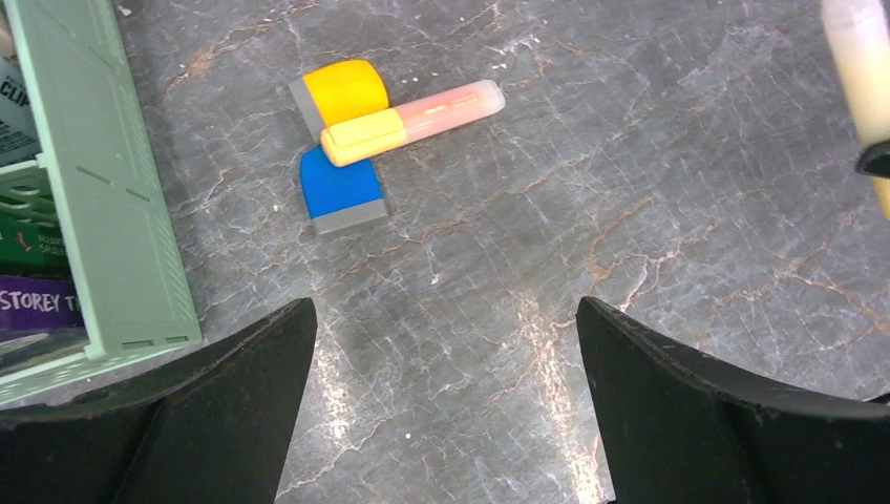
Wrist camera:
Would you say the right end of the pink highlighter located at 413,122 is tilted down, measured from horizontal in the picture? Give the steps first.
Ends: right 502,92; left 324,151
Result: No
